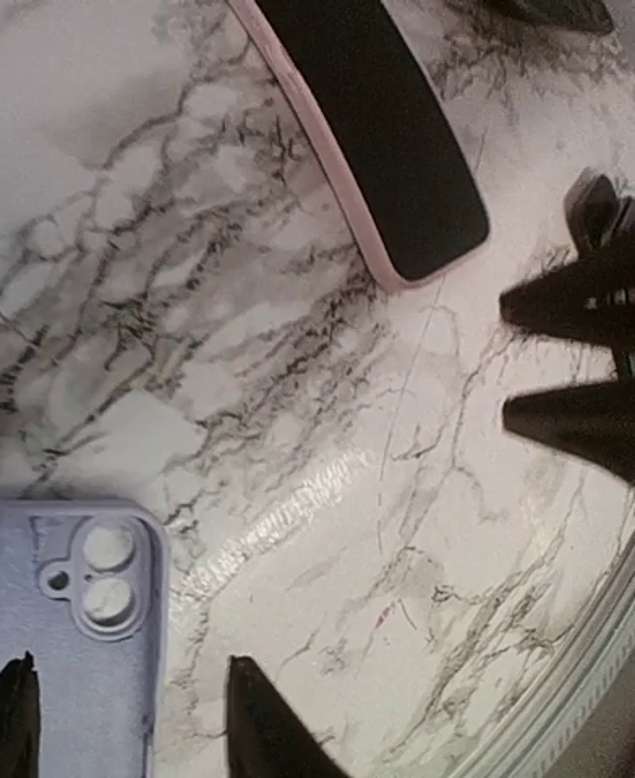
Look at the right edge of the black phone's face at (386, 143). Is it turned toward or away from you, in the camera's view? away from me
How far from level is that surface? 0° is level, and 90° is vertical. 1 degree
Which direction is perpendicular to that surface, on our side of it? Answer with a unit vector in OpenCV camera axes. x=0.56, y=0.02, z=-0.83
